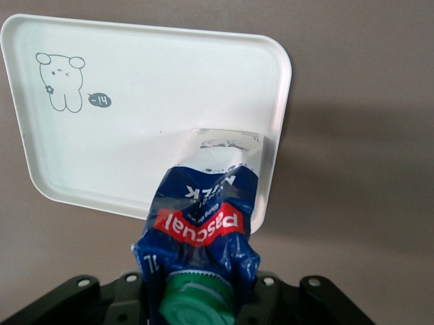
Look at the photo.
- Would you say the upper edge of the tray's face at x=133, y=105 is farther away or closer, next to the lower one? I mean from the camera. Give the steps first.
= Normal (right, down, forward): [-0.20, 0.37, -0.91]
Result: closer
